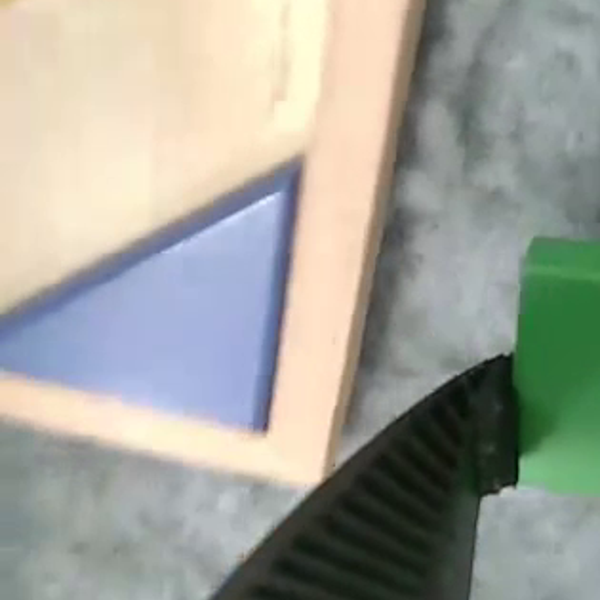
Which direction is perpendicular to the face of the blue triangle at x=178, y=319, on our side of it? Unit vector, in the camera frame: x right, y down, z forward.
x=-0.32, y=0.53, z=-0.78

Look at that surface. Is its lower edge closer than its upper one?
No

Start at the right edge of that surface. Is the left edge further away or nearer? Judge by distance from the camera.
Further away

